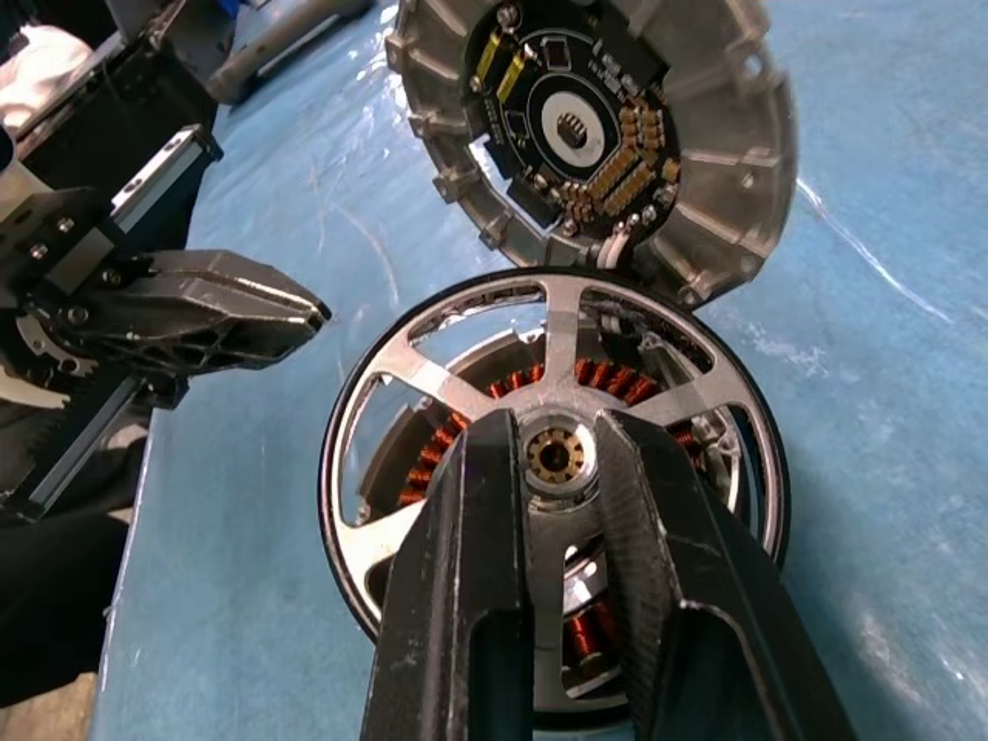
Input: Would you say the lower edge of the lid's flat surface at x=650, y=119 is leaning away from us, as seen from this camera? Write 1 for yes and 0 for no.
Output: 1
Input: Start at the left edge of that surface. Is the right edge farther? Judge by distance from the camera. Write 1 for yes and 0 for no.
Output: 0
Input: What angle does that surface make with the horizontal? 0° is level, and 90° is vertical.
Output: 69°
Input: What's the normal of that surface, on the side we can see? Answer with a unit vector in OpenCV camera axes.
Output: [-0.73, 0.53, -0.42]
